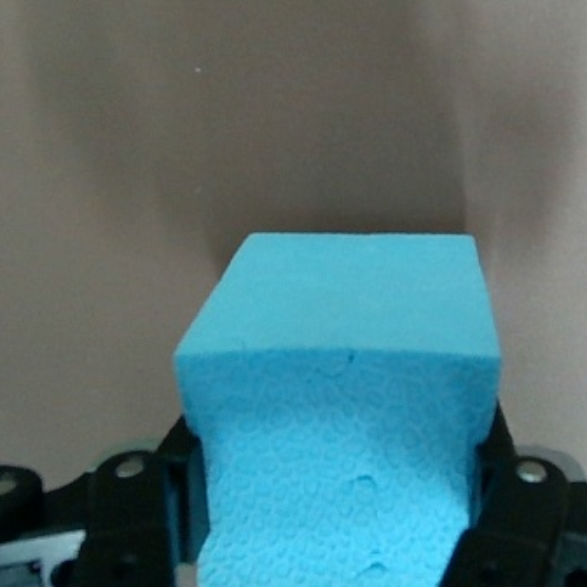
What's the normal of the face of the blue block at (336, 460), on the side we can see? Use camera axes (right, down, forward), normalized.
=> [-0.15, 0.40, -0.91]
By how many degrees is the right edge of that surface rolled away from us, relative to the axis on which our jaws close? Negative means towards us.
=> -1
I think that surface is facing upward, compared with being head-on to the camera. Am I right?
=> Nope.
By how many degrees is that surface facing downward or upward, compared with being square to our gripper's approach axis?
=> Down by 8°.
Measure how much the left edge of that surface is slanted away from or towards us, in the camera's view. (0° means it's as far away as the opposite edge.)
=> Away by 6°.
